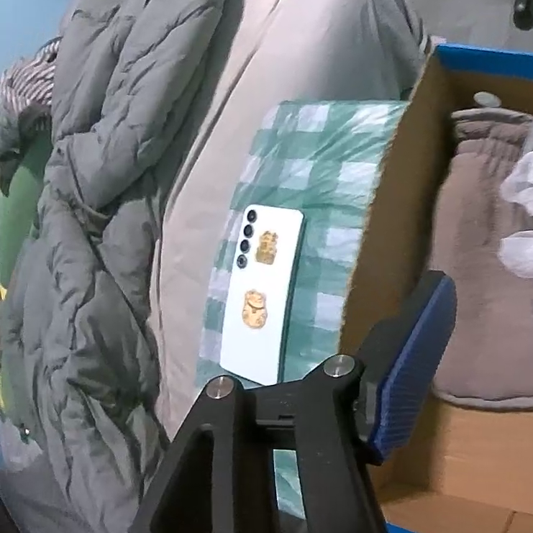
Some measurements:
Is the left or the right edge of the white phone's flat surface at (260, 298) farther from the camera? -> the left edge
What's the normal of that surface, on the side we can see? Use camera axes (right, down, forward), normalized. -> [-0.60, -0.21, -0.77]
